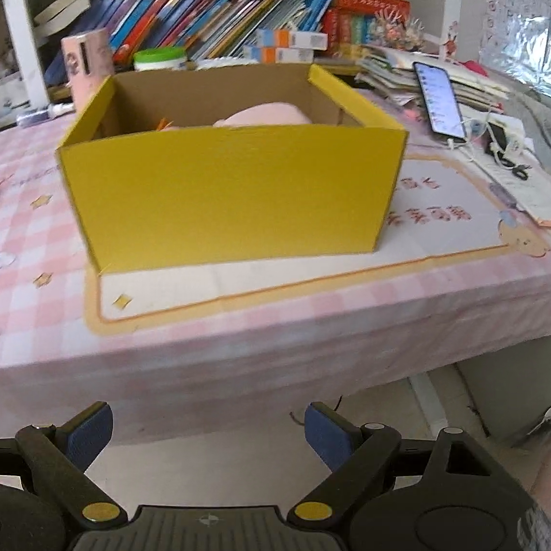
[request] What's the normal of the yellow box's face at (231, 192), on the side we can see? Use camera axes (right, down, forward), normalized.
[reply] [0.20, 0.72, -0.67]
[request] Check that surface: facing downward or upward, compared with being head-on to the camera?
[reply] Downward
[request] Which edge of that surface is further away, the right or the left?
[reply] The right edge
